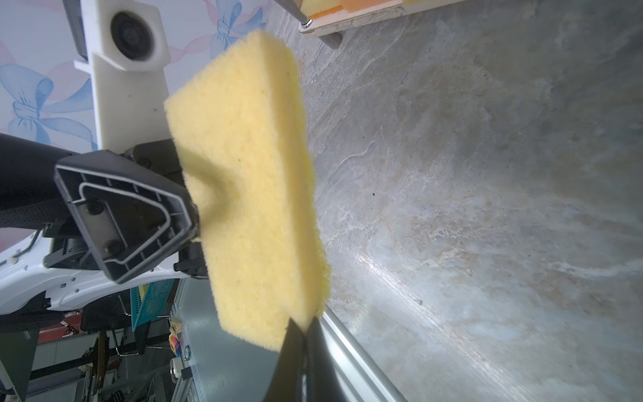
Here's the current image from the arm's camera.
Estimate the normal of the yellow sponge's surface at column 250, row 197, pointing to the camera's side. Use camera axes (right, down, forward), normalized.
x=-0.47, y=0.20, z=-0.86
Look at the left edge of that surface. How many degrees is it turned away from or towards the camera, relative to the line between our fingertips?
Away by 33 deg.
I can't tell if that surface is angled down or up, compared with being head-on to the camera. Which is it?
Down.
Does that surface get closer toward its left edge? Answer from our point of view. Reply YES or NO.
NO
